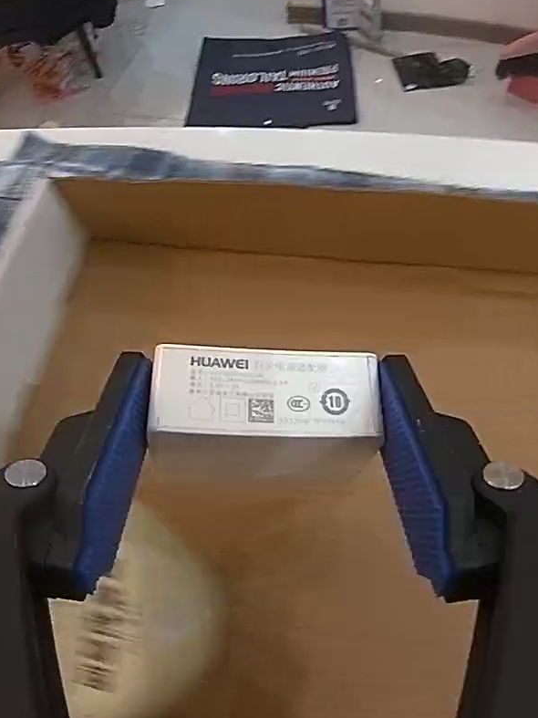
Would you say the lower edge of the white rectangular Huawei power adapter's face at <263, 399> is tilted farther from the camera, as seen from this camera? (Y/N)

N

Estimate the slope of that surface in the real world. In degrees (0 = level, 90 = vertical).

12°

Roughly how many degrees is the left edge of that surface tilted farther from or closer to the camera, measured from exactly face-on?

closer to the camera by 6°

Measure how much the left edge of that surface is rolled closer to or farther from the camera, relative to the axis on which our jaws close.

closer to the camera by 5°

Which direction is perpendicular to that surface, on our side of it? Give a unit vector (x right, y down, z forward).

[0.10, -0.40, -0.91]

